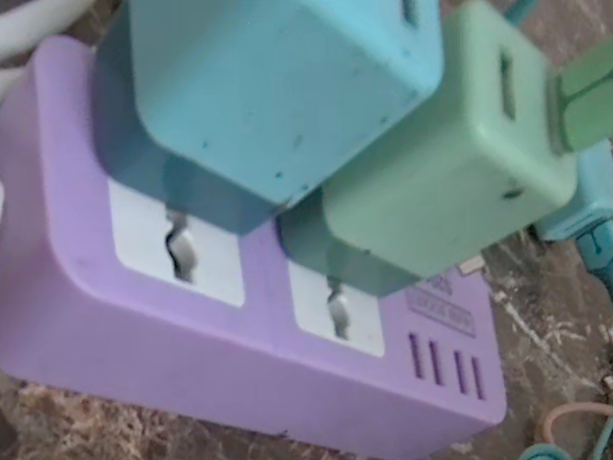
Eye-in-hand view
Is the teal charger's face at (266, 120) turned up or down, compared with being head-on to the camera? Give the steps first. Normal (right, down, forward): (0.12, 0.85, -0.51)
Result: Down.
